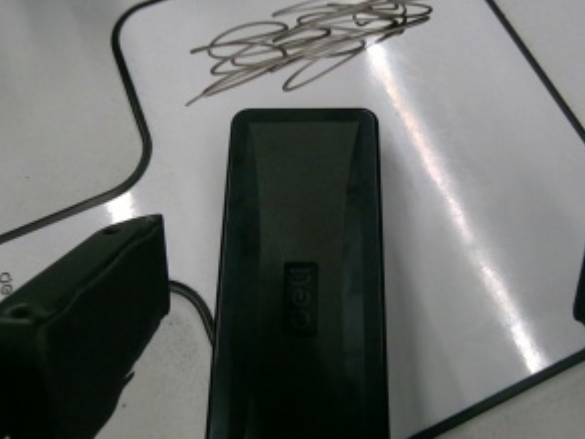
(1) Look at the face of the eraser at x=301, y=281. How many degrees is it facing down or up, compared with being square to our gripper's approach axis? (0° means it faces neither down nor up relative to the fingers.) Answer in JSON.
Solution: {"direction": "up", "degrees": 37}
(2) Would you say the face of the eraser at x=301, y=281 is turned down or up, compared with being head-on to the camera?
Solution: up
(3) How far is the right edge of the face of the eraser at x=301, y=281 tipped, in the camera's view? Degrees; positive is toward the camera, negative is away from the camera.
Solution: 5
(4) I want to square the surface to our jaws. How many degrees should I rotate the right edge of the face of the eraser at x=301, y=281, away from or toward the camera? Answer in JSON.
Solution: {"turn": "away", "degrees": 2}
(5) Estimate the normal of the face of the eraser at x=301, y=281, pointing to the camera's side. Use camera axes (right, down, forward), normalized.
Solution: x=-0.10, y=-0.28, z=-0.96
